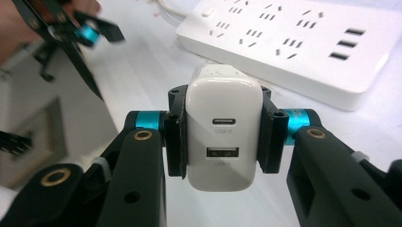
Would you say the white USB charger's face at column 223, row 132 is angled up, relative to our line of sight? nope
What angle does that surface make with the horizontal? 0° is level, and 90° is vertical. 48 degrees
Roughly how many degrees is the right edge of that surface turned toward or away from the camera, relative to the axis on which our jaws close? toward by 1 degree
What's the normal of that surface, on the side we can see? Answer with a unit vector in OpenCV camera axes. [-0.02, 0.26, -0.97]
